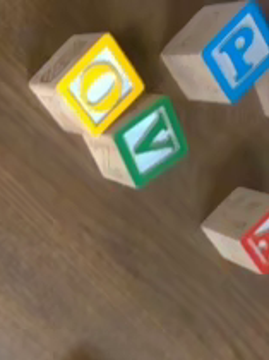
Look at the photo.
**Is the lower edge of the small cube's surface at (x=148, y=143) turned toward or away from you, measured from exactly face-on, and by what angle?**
11 degrees away from me

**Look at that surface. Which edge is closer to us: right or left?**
the left edge

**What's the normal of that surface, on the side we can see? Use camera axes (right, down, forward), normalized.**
x=0.53, y=0.21, z=-0.82

